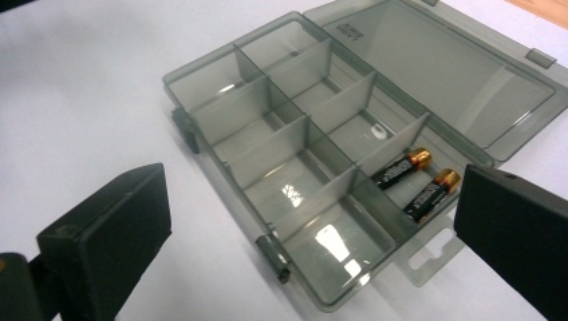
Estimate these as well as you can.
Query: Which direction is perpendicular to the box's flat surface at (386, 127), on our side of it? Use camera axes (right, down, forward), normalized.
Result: x=-0.08, y=-0.48, z=-0.87
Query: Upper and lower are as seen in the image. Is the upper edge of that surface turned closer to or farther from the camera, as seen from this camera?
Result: Farther
